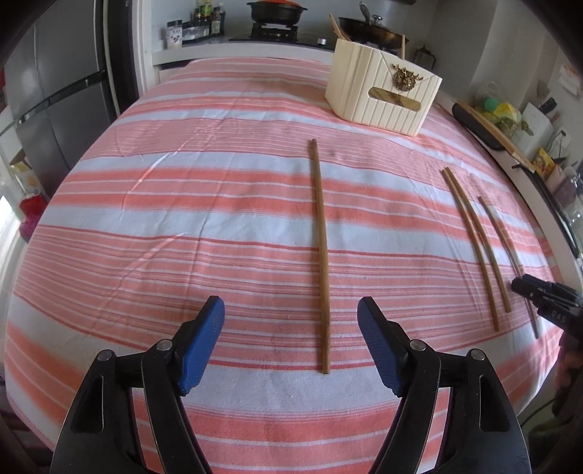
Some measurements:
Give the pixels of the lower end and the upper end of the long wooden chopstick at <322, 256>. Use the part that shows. <326, 373> and <312, 139>
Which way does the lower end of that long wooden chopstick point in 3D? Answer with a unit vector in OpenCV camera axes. x=-0.02, y=0.81, z=-0.59
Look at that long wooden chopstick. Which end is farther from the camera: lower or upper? The upper end.
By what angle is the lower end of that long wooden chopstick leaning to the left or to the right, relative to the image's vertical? 3° to the right.
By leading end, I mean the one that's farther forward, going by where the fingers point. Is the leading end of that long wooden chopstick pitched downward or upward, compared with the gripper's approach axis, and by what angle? 40° upward.
